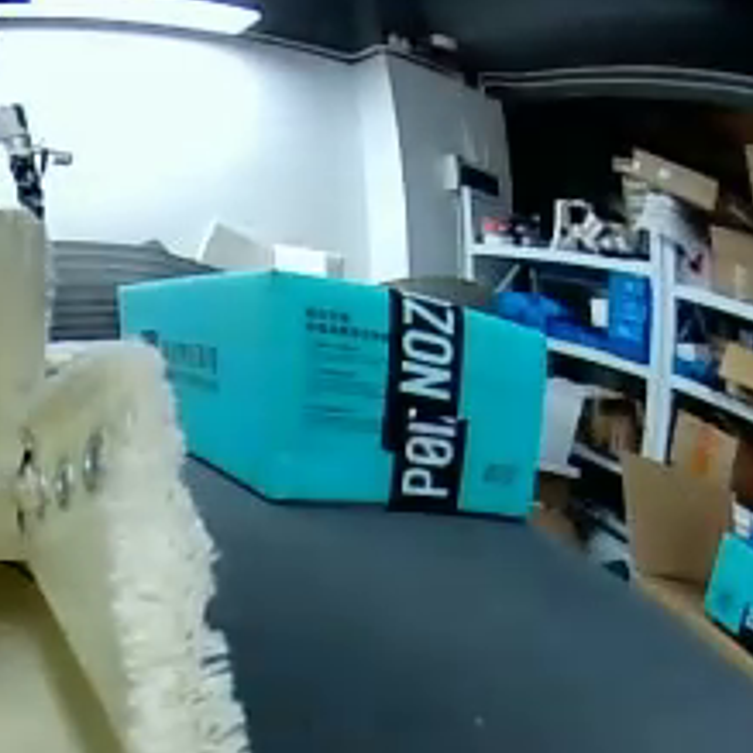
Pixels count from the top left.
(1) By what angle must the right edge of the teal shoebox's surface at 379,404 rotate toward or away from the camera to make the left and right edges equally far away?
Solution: turn it toward the camera by 34 degrees
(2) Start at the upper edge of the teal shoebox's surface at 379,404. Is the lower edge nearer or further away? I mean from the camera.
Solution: further away
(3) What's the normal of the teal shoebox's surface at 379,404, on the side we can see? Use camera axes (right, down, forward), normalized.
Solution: [0.55, 0.11, -0.83]
